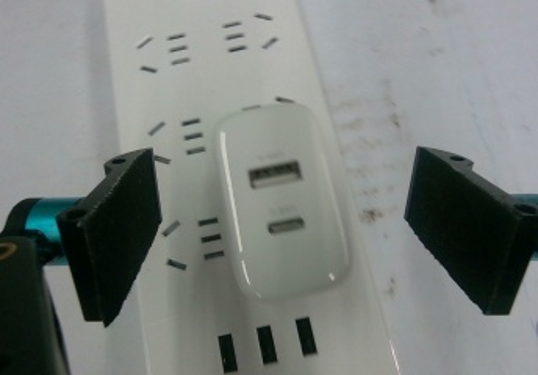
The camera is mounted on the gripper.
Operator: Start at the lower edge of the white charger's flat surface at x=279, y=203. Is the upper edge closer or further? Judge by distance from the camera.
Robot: Further.
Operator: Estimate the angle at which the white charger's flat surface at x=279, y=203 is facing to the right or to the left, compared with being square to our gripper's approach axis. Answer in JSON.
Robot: {"direction": "left", "degrees": 3}
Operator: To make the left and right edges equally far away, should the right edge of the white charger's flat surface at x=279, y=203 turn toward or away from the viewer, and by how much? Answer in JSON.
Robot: {"turn": "toward", "degrees": 1}
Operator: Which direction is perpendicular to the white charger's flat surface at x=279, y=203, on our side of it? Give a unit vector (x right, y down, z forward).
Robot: (0.00, -0.24, -0.97)
